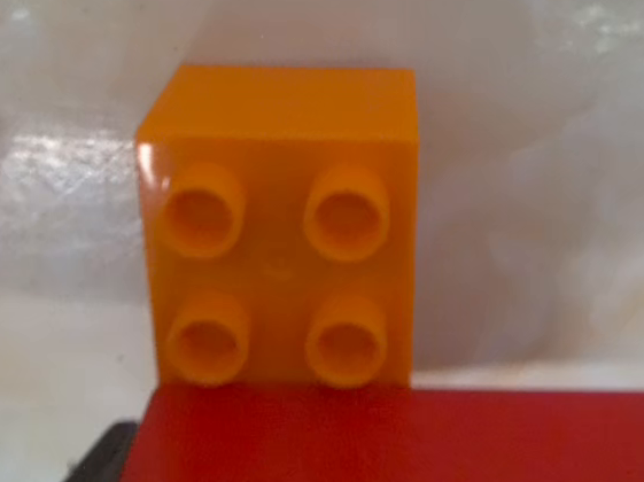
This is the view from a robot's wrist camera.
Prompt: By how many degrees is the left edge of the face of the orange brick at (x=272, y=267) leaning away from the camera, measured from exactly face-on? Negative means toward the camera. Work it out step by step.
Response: Normal (right, down, forward): x=-0.03, y=0.44, z=-0.90
Result: 6

